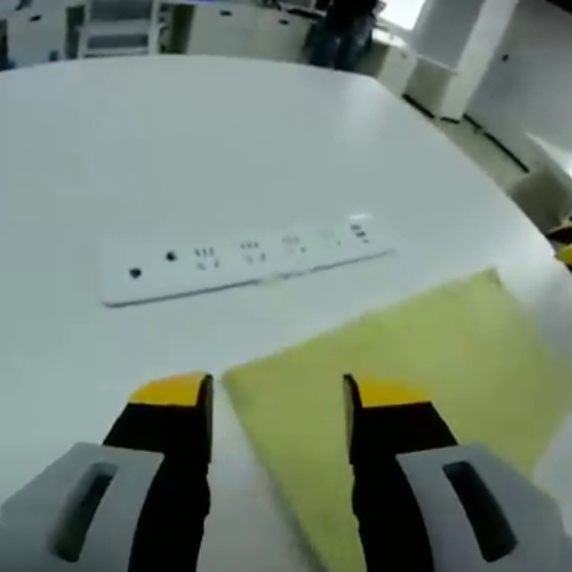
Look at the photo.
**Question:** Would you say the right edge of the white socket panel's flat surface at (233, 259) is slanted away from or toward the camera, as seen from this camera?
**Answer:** away

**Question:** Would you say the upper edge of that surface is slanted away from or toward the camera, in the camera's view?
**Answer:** away

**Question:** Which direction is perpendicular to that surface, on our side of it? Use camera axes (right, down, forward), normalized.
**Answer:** x=0.27, y=-0.56, z=-0.78

